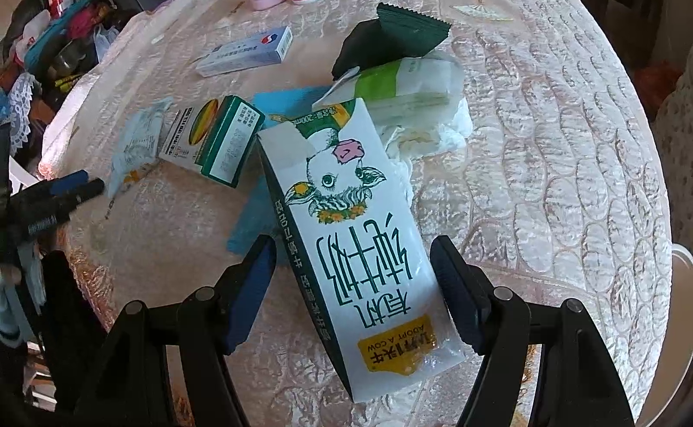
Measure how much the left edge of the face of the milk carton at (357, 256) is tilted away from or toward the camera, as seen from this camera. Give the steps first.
Normal (right, down, forward): x=0.00, y=-0.15, z=-0.99
Result: toward by 2°

